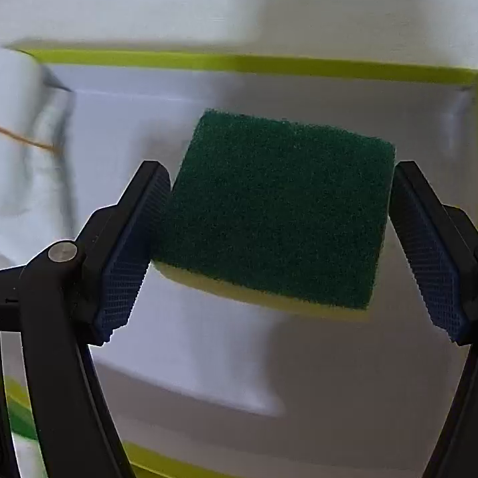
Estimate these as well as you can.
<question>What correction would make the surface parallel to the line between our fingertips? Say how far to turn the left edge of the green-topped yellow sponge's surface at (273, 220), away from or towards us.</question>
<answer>turn it towards us by 6 degrees</answer>
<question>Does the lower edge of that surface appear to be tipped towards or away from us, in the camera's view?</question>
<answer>towards us</answer>
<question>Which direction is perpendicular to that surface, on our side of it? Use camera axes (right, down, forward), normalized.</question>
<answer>(-0.18, -0.23, -0.96)</answer>
